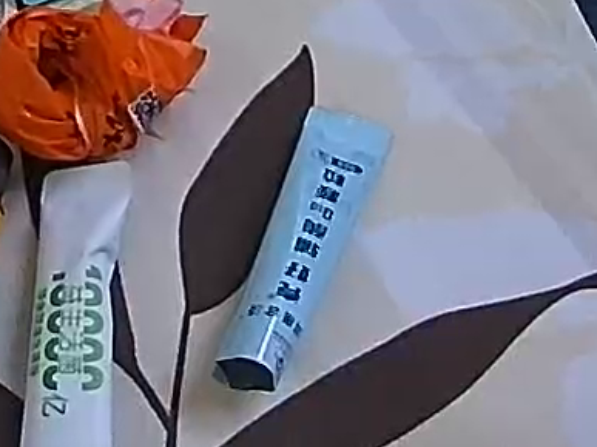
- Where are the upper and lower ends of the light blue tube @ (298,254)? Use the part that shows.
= (352,114) and (239,390)
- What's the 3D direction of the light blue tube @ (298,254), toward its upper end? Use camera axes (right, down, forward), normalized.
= (0.26, -0.72, 0.64)
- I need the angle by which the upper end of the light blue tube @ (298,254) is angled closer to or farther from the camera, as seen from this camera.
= Farther by 39°.
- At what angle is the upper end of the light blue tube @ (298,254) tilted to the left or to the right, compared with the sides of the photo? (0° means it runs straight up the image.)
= Right by 22°.
